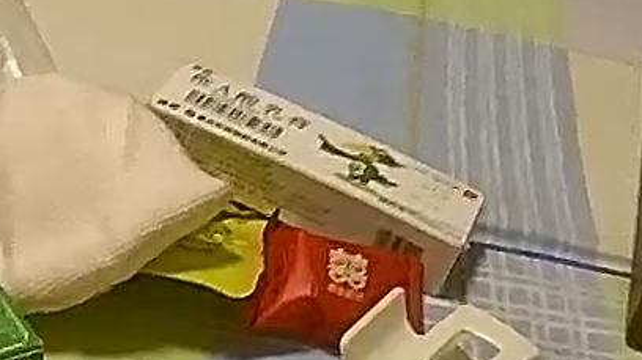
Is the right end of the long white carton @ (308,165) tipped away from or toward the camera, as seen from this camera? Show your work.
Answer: Ends: right (468,246); left (145,91)
Axis, left to right (right, down, forward): x=0.89, y=0.44, z=-0.14
Result: toward the camera
